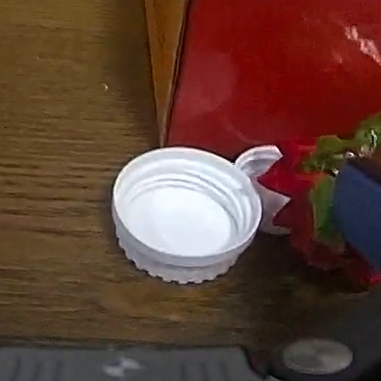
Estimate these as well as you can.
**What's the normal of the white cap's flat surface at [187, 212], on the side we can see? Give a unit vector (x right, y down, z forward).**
x=0.16, y=-0.61, z=-0.78

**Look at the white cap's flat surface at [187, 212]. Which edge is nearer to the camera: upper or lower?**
lower

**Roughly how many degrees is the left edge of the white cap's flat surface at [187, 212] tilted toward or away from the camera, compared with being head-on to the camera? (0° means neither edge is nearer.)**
11° toward

